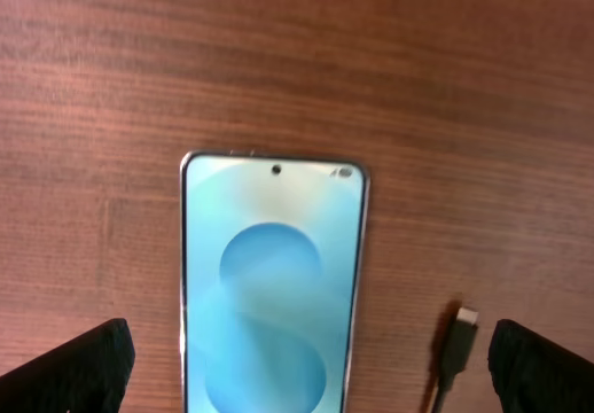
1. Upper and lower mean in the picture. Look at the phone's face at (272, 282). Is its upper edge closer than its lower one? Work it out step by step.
Normal (right, down, forward): x=0.01, y=0.22, z=-0.98
Result: Yep
